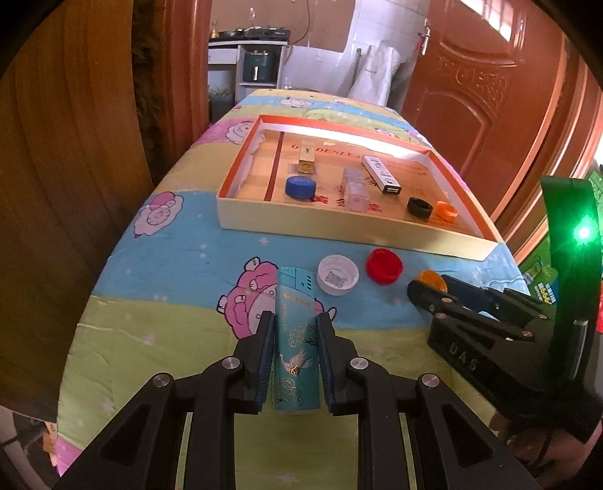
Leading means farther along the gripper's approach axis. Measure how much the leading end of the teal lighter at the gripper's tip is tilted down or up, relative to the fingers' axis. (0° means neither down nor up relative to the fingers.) 42 degrees up
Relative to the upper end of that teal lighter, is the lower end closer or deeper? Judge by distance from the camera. closer
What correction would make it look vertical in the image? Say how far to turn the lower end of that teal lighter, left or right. turn it 2 degrees left
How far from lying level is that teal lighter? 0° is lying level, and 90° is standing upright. 6 degrees
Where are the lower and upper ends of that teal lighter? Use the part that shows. (x=297, y=410) and (x=294, y=267)
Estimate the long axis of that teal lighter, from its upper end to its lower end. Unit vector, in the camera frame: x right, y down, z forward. [0.04, 0.81, -0.58]
